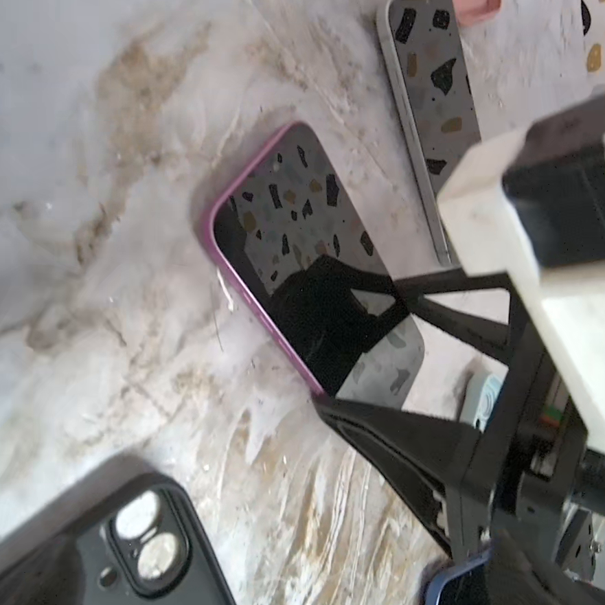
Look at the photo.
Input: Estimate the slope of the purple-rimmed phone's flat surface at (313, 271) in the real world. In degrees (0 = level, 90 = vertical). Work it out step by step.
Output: Normal (right, down, forward): [0.66, 0.01, -0.75]
Up: [0.68, 0.01, -0.73]
Result: 2 deg.
